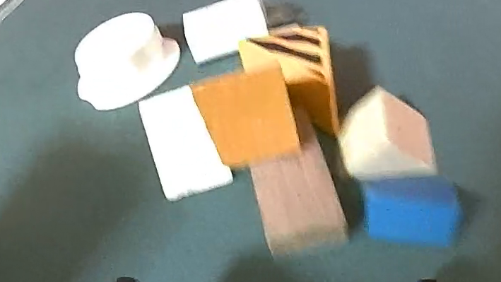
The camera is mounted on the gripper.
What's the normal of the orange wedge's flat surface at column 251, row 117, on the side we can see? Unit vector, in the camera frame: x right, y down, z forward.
x=0.08, y=0.67, z=-0.73
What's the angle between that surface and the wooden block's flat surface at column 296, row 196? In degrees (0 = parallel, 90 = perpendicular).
84°
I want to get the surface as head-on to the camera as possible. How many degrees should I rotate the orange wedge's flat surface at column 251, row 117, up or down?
turn it up by 40°
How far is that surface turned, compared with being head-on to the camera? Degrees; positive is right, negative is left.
6
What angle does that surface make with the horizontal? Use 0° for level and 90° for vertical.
87°
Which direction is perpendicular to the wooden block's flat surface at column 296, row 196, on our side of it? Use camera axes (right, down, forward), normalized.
x=-0.24, y=-0.62, z=-0.75
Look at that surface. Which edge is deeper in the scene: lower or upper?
upper
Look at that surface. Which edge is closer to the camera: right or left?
right
